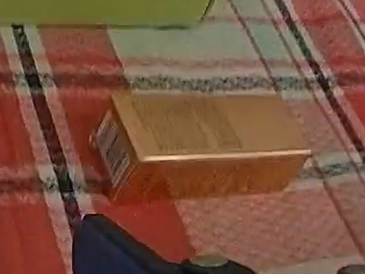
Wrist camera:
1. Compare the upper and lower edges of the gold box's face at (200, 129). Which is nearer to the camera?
the lower edge
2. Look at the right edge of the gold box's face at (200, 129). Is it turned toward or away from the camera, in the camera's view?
away from the camera
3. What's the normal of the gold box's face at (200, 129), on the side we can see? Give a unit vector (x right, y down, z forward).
(0.42, -0.64, -0.64)
